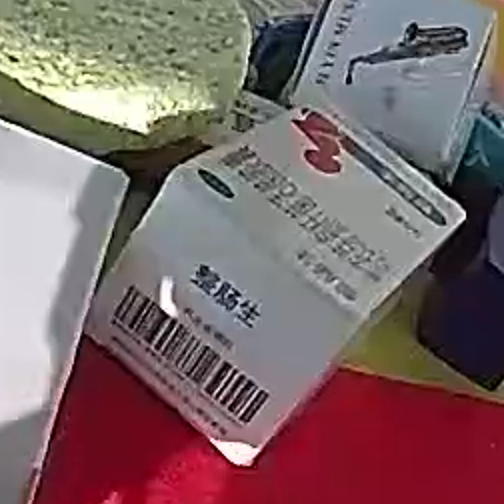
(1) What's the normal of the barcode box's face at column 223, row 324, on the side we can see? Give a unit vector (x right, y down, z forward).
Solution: x=-0.36, y=0.33, z=-0.87
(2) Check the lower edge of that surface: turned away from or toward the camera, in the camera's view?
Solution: Away.
